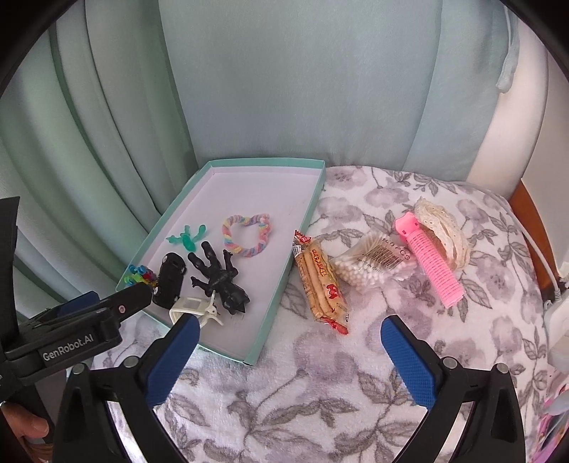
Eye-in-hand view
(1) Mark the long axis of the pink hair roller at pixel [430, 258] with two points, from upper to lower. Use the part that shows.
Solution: [401, 216] and [455, 303]
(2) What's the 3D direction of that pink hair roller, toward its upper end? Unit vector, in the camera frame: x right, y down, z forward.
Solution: [-0.16, -0.68, 0.71]
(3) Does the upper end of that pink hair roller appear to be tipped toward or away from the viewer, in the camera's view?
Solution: Away
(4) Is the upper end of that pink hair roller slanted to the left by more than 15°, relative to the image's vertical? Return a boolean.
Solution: True
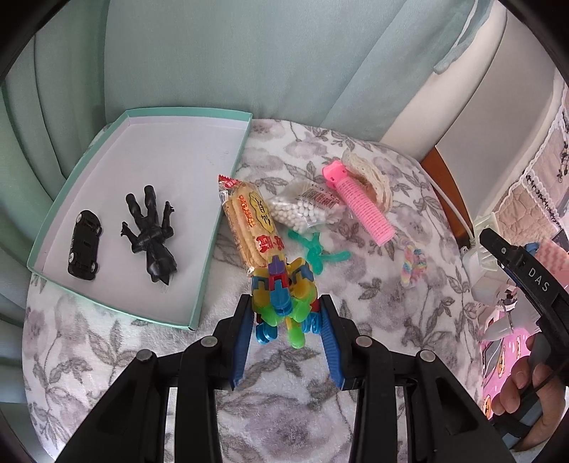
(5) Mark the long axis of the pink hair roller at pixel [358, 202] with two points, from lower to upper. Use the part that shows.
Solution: [388, 240] and [325, 165]
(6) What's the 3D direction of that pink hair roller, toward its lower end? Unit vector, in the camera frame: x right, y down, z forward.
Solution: [0.47, 0.76, -0.45]
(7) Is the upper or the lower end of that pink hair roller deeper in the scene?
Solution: Upper
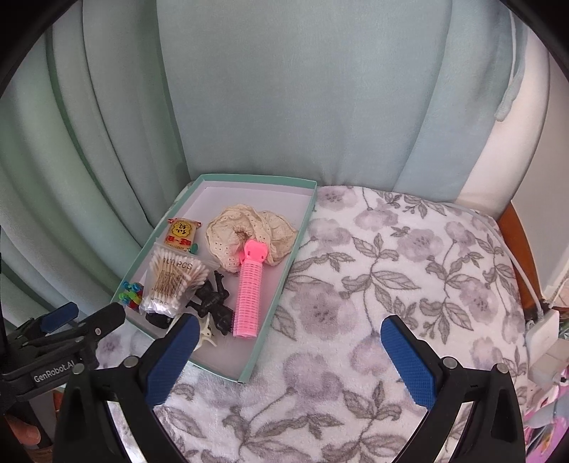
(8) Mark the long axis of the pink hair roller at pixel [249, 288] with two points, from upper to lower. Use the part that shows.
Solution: [254, 239] and [245, 338]
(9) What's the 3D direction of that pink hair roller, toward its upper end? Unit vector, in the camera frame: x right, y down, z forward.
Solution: [0.01, -0.78, 0.63]
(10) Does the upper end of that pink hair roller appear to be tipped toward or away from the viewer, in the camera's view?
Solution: Away
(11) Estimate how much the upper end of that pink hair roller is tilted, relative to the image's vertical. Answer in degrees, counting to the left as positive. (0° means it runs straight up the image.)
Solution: -5
